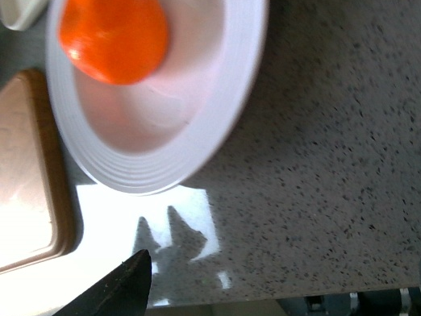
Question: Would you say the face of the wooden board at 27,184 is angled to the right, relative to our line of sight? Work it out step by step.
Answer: Normal (right, down, forward): x=-0.64, y=0.01, z=-0.77
Result: no

